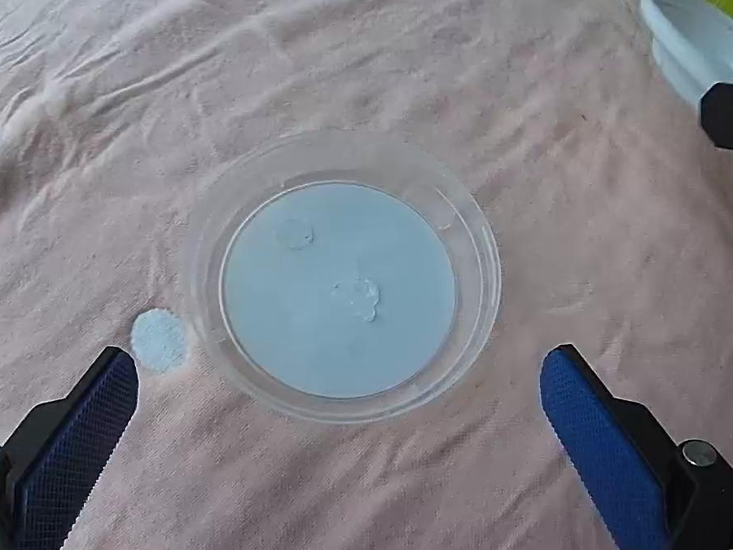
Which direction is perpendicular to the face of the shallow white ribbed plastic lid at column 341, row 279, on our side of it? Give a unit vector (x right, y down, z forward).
x=0.10, y=-0.39, z=-0.91
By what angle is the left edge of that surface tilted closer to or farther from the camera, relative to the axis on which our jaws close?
2° closer.
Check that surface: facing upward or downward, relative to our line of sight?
Up.
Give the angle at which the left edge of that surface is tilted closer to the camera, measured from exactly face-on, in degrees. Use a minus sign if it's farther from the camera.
3
